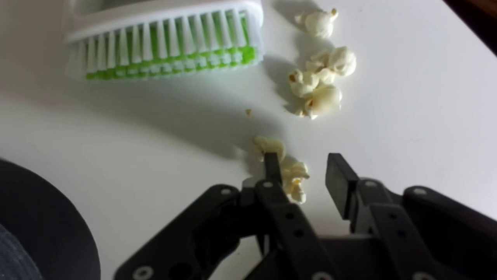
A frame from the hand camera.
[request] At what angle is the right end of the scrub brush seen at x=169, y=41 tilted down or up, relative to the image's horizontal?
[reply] 4° up
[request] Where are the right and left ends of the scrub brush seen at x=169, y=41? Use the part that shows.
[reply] x=263, y=34 and x=60, y=49
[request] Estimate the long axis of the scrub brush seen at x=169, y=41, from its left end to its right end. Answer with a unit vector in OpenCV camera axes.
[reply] (1.00, -0.07, -0.03)
